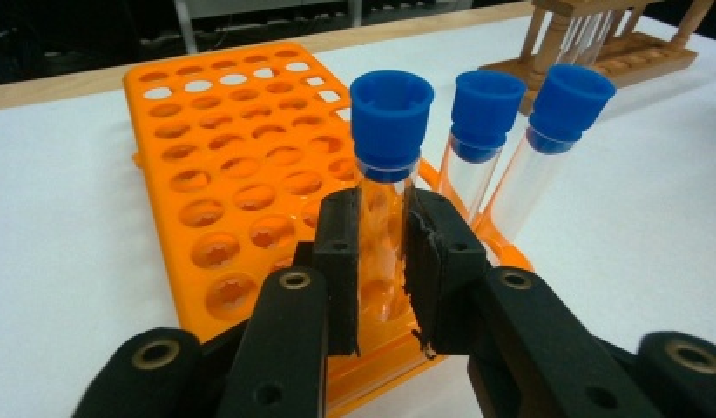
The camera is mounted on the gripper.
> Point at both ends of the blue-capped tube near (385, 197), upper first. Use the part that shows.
(392, 70) and (378, 321)
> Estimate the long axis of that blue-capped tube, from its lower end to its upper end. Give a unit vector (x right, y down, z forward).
[0.00, -0.80, -0.60]
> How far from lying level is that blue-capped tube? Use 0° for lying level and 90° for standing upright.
81 degrees
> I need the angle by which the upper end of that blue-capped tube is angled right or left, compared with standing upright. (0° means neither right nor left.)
left by 4 degrees
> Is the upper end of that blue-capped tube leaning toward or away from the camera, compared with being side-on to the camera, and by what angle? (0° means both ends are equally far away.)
toward the camera by 39 degrees
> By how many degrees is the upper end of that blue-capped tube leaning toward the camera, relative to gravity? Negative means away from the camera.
-7
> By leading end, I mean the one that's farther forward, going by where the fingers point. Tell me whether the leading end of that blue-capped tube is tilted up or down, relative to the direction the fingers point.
down
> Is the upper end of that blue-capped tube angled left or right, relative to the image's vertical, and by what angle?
right by 3 degrees
